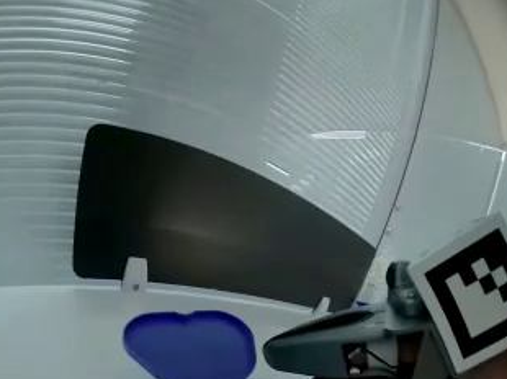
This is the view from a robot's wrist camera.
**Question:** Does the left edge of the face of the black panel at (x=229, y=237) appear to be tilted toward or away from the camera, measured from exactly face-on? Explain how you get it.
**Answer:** Normal (right, down, forward): [0.61, -0.02, -0.80]
Result: toward

